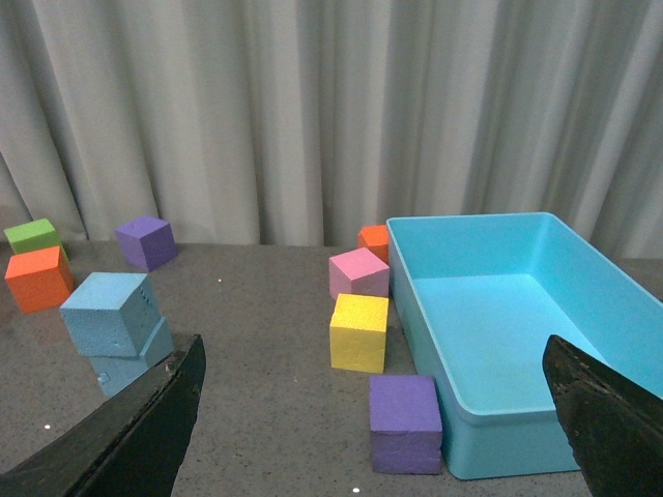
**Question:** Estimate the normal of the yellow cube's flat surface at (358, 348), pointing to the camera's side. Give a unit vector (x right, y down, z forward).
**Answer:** [-0.19, 0.51, -0.84]

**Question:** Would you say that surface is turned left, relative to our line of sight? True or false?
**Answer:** true

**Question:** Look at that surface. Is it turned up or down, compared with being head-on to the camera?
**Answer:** down

